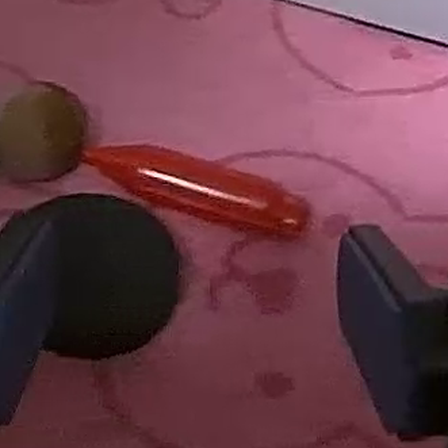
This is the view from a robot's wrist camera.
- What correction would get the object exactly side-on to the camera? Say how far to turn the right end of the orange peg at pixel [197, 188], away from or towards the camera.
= turn it 13 degrees away from the camera
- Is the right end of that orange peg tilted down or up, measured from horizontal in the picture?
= down
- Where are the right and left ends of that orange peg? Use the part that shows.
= [309, 221] and [85, 154]
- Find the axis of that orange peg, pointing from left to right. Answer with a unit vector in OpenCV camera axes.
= (0.94, 0.29, -0.18)
